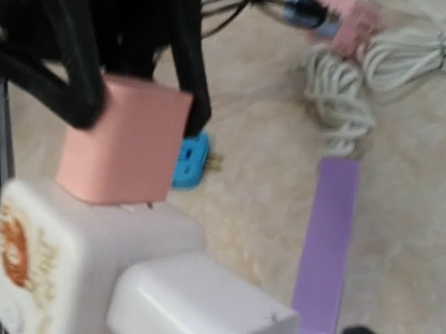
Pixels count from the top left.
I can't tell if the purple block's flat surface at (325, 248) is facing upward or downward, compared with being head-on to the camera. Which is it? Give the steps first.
Normal (right, down, forward): x=-0.16, y=-0.63, z=-0.76
Result: upward

